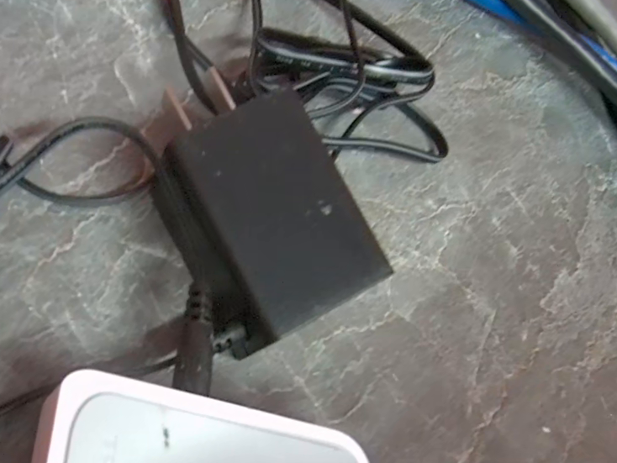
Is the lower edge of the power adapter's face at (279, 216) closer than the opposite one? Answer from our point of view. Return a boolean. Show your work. Normal (right, down, forward): [0.44, -0.34, -0.83]
Result: True
